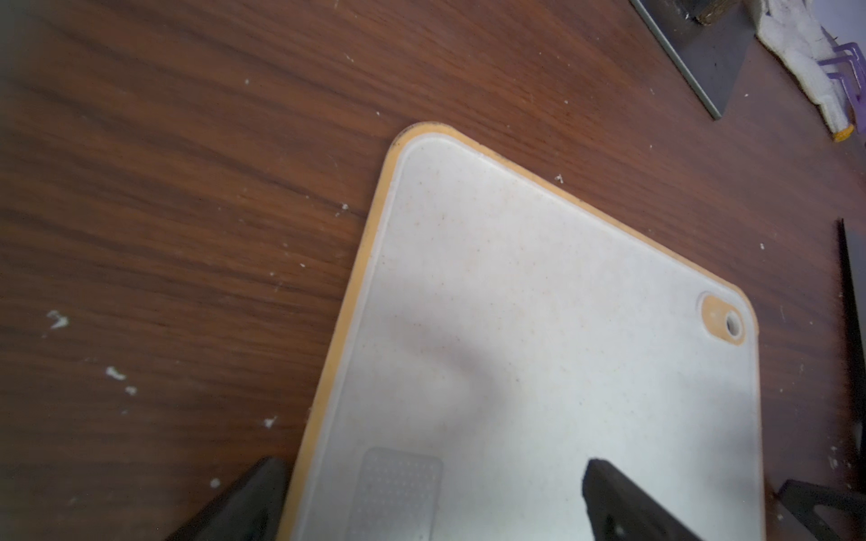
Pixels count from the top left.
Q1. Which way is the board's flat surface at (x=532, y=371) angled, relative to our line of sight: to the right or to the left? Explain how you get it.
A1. Normal (right, down, forward): (0.36, -0.20, -0.91)
Result: to the right

